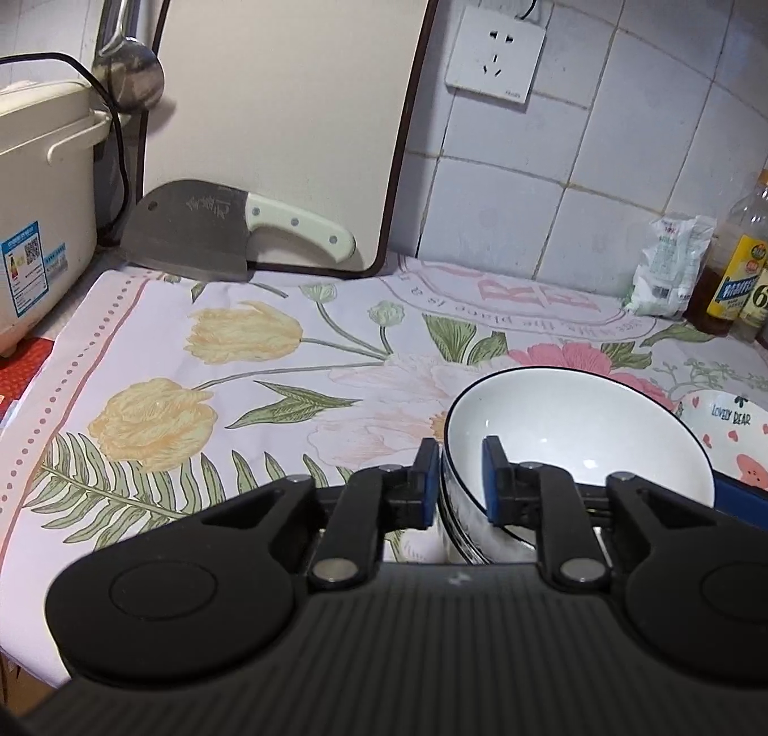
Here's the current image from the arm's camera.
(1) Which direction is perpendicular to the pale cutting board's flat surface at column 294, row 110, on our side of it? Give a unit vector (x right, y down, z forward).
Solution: (0.02, 0.52, -0.85)
